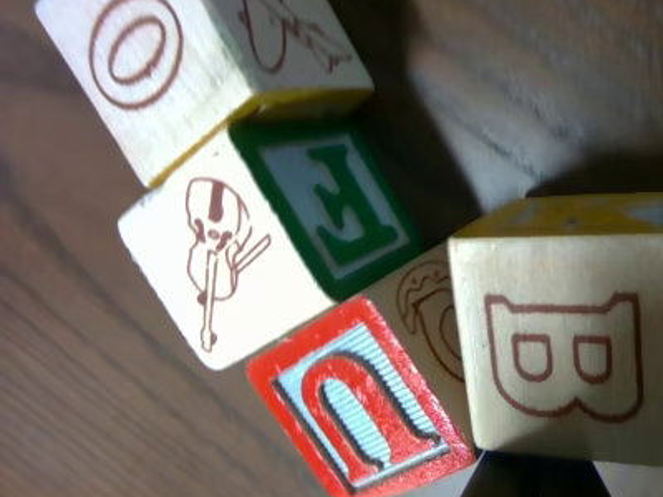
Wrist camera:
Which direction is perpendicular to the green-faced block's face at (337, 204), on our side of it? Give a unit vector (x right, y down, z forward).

(0.51, -0.39, -0.76)

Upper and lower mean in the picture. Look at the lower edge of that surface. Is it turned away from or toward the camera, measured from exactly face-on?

Toward the camera

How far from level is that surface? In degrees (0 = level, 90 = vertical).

80 degrees

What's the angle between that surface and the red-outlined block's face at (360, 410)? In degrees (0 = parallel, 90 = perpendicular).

79 degrees

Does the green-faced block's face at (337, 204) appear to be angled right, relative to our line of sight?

Yes

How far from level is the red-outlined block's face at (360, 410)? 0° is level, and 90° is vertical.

2 degrees

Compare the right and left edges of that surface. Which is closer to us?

The right edge

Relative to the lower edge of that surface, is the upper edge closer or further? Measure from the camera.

Closer

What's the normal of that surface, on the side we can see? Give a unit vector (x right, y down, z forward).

(-0.60, 0.24, -0.77)

